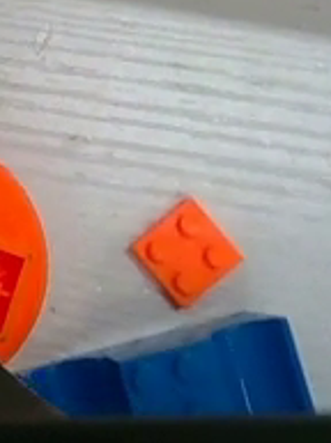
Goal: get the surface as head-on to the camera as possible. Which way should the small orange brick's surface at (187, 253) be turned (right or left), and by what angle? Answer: turn it 17 degrees left
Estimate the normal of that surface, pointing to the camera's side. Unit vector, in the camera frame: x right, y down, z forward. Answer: [0.27, -0.04, -0.96]
